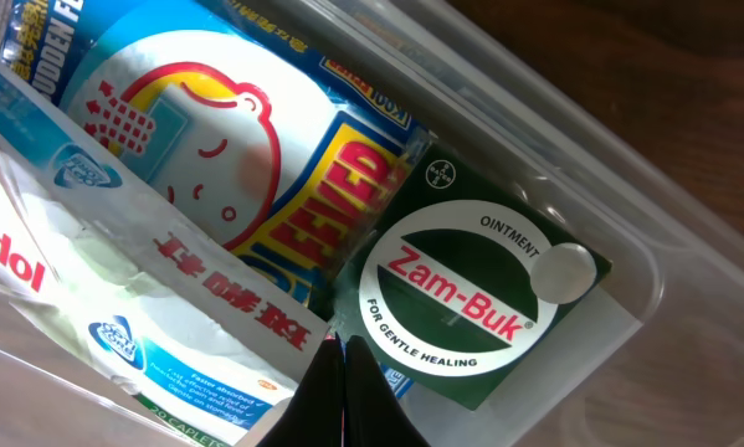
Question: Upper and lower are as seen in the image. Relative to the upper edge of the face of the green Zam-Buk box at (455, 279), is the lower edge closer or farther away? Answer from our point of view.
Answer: Farther away.

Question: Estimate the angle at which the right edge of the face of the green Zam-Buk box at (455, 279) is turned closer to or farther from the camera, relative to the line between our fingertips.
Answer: 2 degrees closer.

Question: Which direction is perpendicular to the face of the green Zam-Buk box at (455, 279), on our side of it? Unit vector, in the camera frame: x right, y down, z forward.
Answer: [0.02, 0.29, -0.96]

